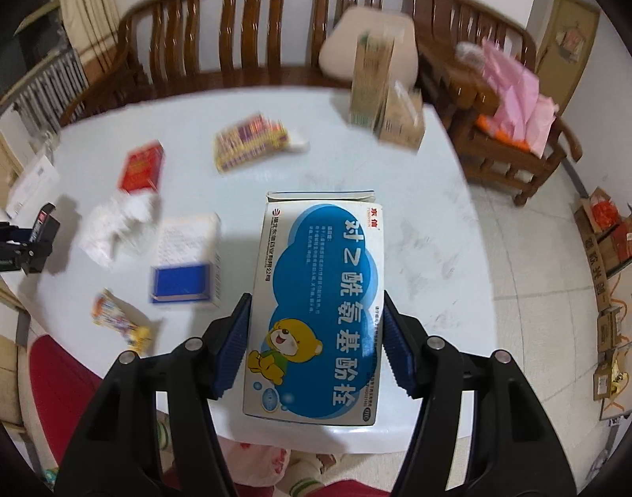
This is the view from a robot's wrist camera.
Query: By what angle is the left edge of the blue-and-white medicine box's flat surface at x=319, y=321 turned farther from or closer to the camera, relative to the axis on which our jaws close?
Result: 4° farther from the camera
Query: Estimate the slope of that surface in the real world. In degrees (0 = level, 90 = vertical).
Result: 11°
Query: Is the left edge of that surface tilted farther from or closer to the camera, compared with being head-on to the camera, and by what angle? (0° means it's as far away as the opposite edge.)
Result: 3° farther from the camera
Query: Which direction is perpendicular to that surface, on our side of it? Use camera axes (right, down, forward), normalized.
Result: [-0.07, -0.30, -0.95]
